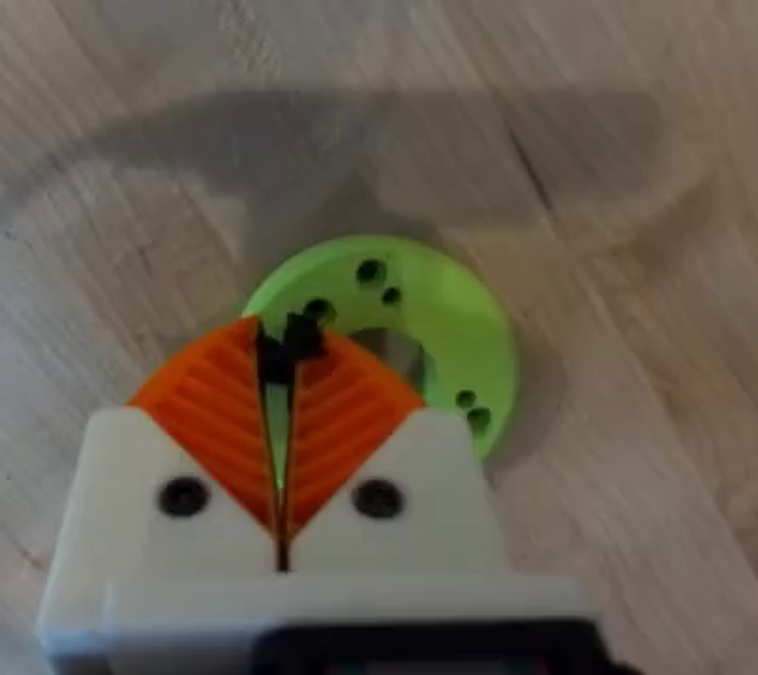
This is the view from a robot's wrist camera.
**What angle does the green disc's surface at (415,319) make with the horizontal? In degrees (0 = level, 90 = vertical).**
2°

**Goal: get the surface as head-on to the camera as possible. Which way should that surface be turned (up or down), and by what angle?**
Turn it up by 13°

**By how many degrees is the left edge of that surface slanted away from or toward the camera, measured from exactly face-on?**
Toward the camera by 14°

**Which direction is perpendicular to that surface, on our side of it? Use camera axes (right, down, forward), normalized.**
x=0.18, y=0.24, z=-0.95

